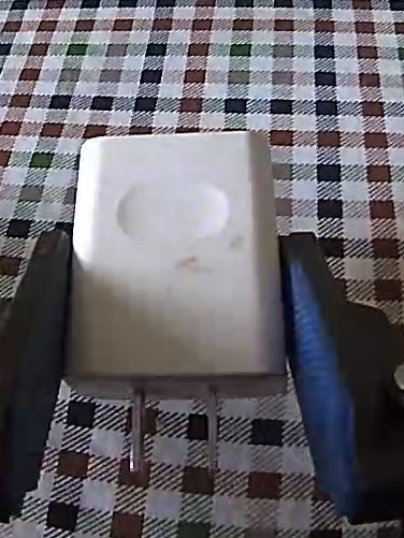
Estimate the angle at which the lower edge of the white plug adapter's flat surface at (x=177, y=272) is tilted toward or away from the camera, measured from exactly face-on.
20 degrees toward
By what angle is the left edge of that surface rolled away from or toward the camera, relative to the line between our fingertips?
6 degrees away
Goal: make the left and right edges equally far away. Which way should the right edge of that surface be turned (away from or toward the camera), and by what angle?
turn it 6 degrees away from the camera
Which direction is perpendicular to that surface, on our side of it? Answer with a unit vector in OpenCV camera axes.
x=-0.06, y=-0.34, z=-0.94
